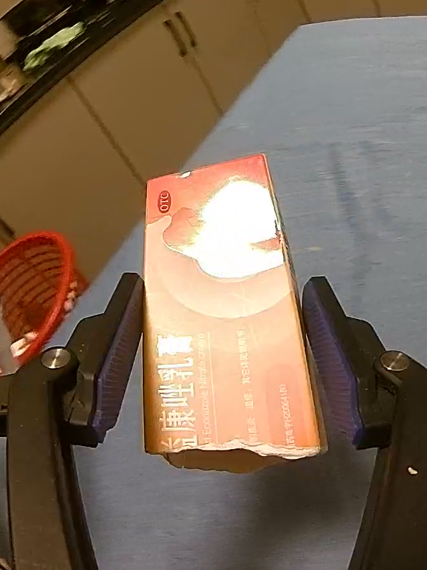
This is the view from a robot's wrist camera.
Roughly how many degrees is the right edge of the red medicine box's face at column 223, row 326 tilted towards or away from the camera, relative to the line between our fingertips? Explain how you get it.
Normal (right, down, forward): (-0.21, -0.43, -0.88)
Line between the fingertips: (1.00, 0.00, -0.02)
Result: Towards the camera by 11 deg.
